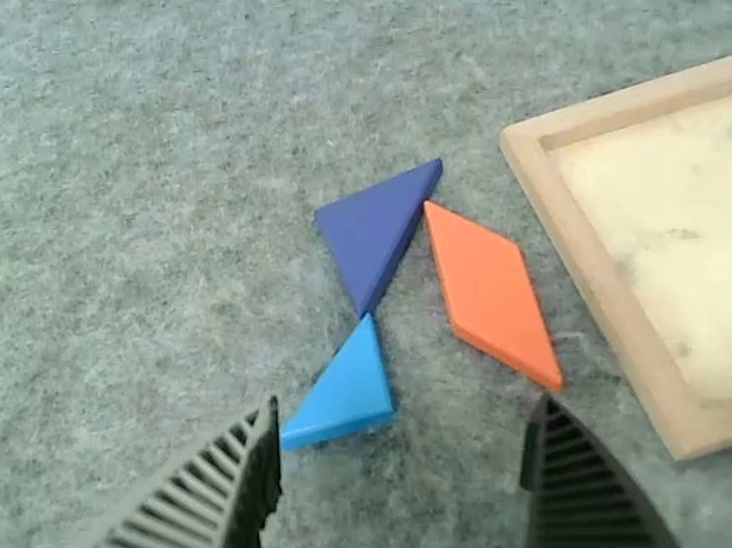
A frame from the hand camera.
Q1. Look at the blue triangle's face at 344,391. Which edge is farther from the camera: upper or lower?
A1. upper

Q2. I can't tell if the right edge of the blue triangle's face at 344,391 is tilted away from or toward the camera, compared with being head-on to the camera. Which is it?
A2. toward

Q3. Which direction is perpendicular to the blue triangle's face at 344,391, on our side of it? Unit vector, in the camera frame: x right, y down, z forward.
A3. [-0.24, -0.59, -0.78]

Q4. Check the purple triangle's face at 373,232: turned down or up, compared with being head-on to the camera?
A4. up

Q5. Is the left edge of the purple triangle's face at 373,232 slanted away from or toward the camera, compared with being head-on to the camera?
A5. away

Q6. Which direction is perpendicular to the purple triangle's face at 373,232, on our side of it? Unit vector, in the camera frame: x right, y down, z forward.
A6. [-0.17, -0.53, -0.83]

